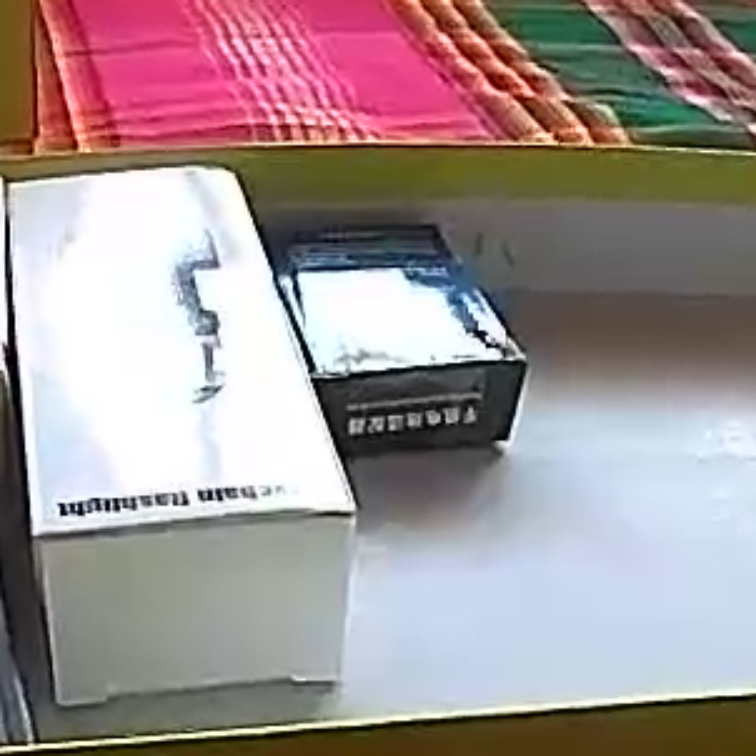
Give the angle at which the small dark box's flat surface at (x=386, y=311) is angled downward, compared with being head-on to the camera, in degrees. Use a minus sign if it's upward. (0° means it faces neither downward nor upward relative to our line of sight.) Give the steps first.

Normal (right, down, forward): (0.09, -0.84, -0.53)
Result: -60

